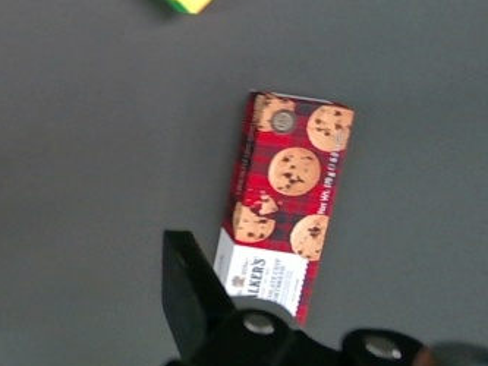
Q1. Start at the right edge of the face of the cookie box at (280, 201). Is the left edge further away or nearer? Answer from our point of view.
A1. nearer

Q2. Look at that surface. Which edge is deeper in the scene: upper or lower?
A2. lower

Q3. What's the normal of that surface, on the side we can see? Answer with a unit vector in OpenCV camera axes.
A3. x=0.31, y=0.33, z=-0.89

